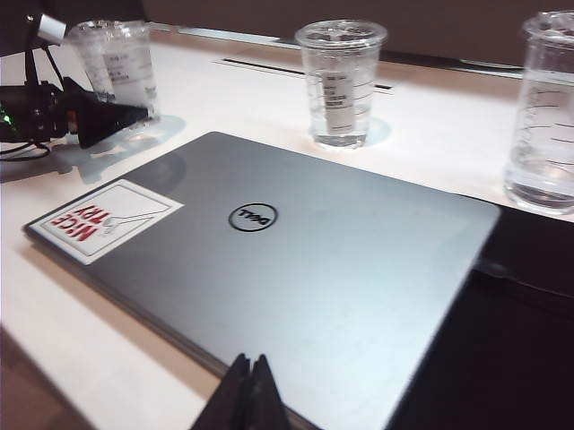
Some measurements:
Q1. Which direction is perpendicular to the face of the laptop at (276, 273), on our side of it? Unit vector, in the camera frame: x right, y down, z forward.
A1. [-0.07, -0.81, -0.58]

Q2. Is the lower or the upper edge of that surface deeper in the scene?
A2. upper

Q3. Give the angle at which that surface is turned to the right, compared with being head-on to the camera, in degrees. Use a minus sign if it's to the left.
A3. -7

